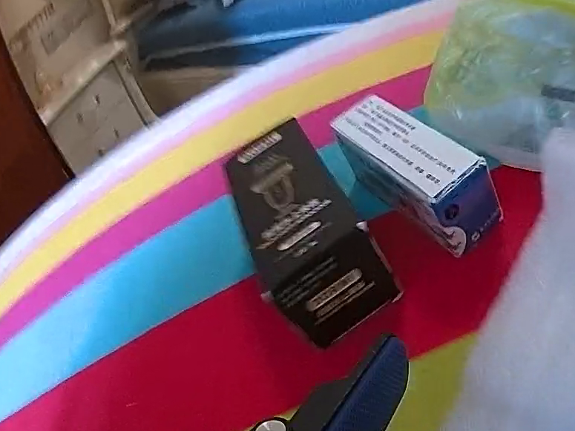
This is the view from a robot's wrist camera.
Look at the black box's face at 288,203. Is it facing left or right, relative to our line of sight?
Left.

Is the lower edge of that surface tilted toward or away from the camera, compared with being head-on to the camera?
Toward.

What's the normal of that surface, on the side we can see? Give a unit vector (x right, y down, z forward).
[-0.47, -0.63, -0.62]

